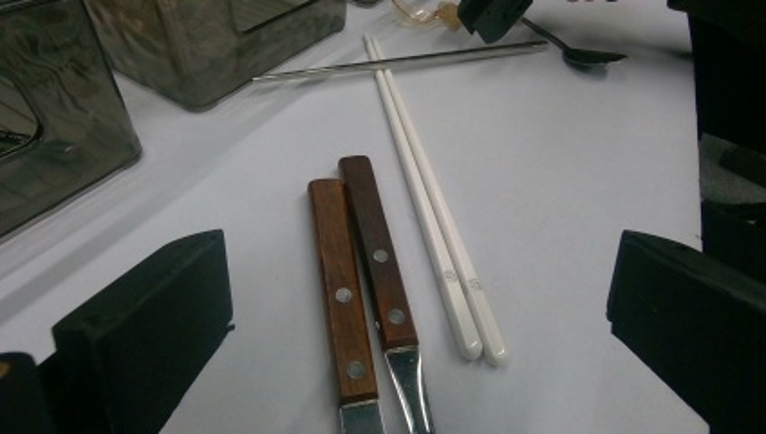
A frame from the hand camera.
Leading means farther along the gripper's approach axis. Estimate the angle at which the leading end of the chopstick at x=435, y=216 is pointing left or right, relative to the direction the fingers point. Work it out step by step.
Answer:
Ends: upper x=382, y=69; lower x=489, y=369
Axis, lower to upper (right, down, forward): x=-0.19, y=-0.76, z=0.63
Fingers: x=0.00, y=-0.32, z=0.95
Result: 13 deg left
